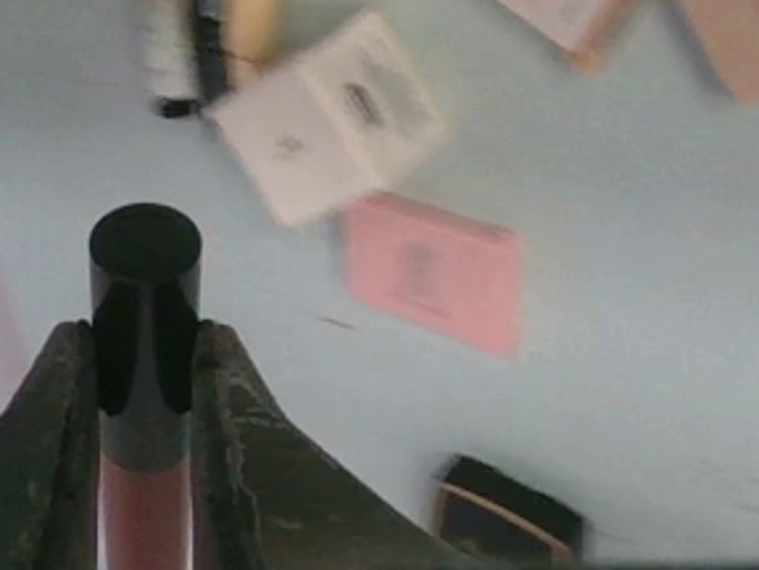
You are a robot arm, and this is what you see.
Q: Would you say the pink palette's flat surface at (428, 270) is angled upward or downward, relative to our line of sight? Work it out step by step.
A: Normal (right, down, forward): [-0.53, 0.51, -0.68]
Result: Down.
